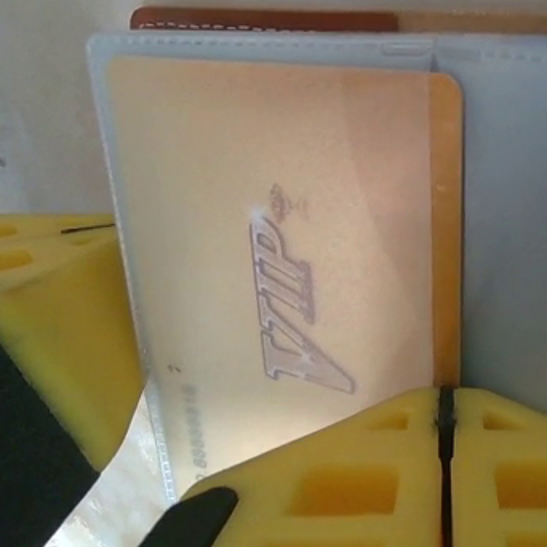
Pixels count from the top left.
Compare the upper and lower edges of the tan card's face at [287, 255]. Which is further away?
the lower edge
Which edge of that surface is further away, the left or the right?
the left edge
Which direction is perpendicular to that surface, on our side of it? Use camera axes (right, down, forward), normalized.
[-0.54, 0.41, -0.73]
